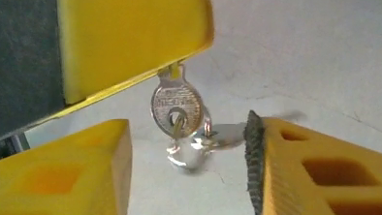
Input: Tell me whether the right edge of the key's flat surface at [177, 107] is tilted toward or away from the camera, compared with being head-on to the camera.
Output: toward the camera
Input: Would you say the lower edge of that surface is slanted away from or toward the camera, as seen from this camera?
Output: away from the camera
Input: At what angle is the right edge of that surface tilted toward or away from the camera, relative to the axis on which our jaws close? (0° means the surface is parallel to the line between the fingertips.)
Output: toward the camera by 14°
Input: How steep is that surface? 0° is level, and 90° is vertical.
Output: 39°
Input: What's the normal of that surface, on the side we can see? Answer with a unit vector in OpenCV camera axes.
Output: [-0.23, 0.33, -0.91]
